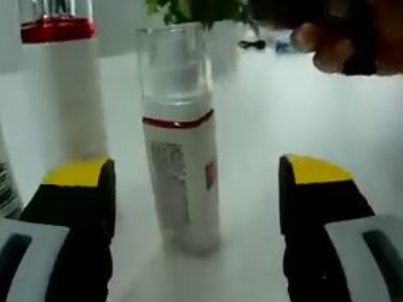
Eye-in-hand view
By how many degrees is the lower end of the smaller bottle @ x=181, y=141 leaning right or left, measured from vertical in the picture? 6 degrees right
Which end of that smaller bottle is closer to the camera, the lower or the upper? Upper
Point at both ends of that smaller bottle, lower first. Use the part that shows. x=195, y=254 and x=170, y=25
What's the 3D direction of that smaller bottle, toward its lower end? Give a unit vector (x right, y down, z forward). (0.08, 0.90, 0.42)
